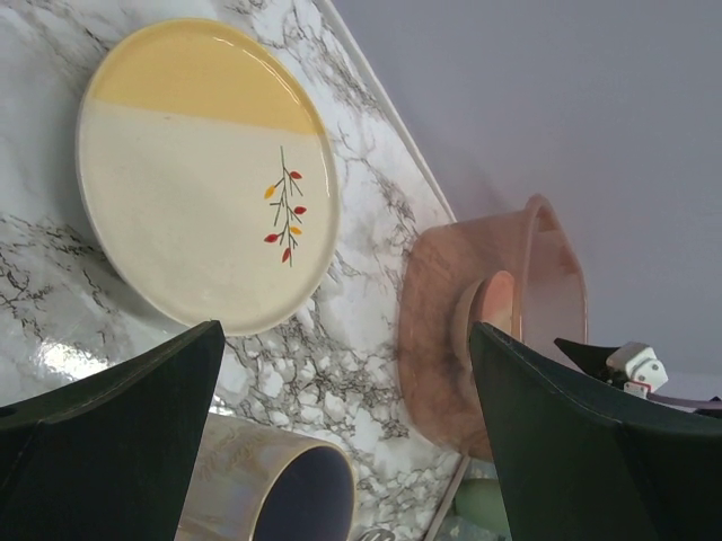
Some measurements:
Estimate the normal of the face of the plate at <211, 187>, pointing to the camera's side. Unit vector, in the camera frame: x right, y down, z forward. (0.82, -0.03, -0.57)
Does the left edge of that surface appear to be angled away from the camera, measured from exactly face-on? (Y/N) N
